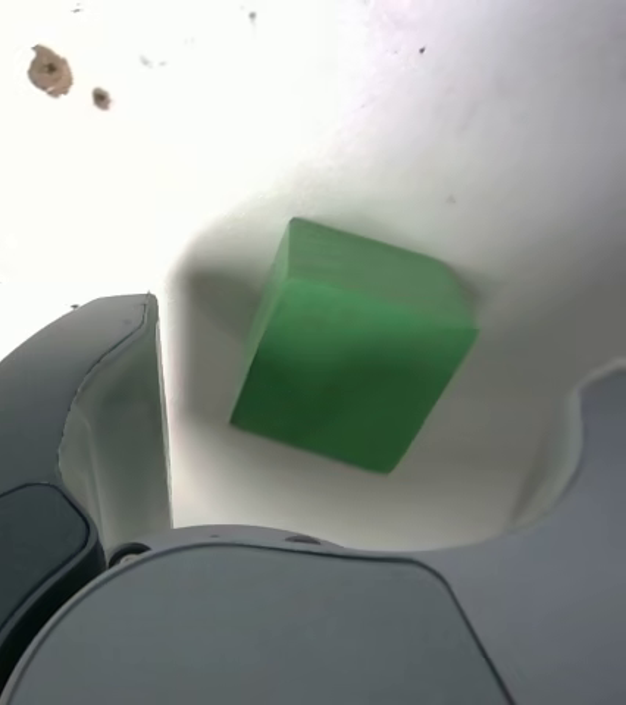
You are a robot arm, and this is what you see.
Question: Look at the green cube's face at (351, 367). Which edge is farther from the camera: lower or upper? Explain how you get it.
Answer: Normal (right, down, forward): x=0.03, y=0.43, z=-0.90
Result: The lower edge.

